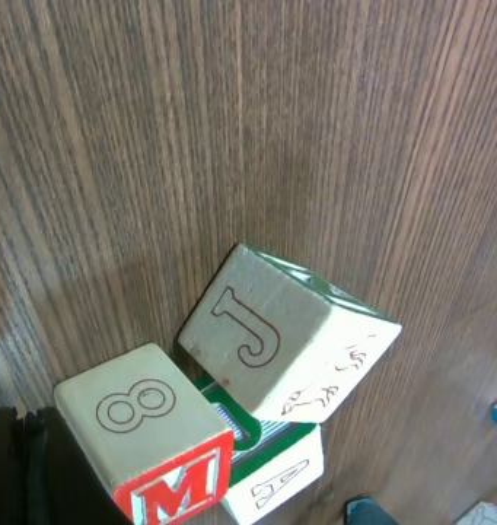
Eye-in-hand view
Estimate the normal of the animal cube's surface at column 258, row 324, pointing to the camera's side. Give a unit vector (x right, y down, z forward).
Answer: (-0.54, -0.20, -0.81)
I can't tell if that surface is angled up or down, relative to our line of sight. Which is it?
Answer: Up.
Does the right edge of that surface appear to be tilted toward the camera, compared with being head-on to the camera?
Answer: Yep.
